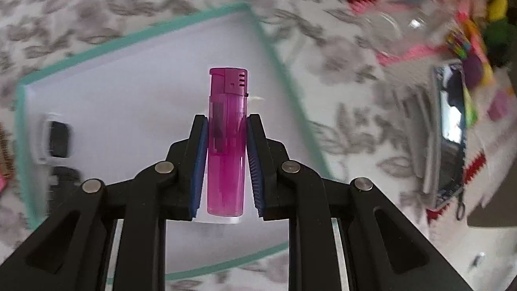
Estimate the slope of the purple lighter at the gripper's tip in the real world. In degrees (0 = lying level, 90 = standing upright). 17°
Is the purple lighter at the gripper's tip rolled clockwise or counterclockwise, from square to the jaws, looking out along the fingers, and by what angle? clockwise by 3°
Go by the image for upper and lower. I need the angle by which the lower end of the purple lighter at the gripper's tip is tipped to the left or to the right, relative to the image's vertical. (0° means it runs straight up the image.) to the left by 3°
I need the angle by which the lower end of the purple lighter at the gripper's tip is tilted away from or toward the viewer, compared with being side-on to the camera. away from the viewer by 11°
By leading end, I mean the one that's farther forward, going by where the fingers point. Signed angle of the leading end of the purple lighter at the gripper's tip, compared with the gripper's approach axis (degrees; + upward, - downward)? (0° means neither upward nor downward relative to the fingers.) 65
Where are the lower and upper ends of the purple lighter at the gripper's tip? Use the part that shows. [223, 216] and [231, 67]
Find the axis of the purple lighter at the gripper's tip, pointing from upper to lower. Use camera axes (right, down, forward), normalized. [-0.05, 0.98, 0.18]
